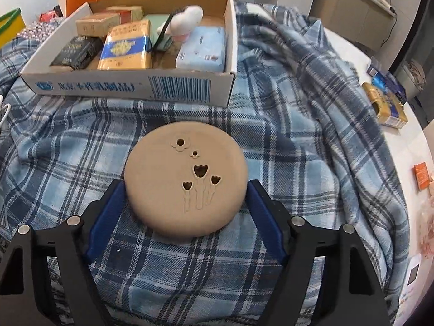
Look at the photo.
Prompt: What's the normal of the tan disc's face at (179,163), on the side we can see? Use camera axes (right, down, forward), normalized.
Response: (0.07, -0.44, -0.90)

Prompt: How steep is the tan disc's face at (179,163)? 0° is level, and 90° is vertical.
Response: 6 degrees

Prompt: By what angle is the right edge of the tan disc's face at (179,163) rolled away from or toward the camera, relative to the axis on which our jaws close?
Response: 4 degrees toward the camera

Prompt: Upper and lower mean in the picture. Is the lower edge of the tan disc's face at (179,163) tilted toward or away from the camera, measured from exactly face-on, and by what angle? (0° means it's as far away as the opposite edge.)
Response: 26 degrees toward the camera

